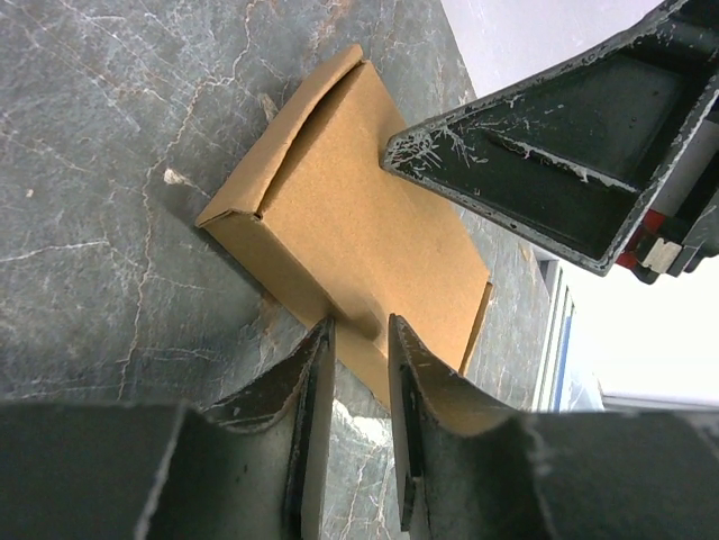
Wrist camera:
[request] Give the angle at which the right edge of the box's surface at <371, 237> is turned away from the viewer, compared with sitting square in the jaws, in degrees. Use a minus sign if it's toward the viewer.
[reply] 51
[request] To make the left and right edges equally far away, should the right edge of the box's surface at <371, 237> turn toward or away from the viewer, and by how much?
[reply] Turn it toward the viewer by 52 deg
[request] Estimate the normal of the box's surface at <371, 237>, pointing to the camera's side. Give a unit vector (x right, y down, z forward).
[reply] x=0.77, y=-0.05, z=-0.63
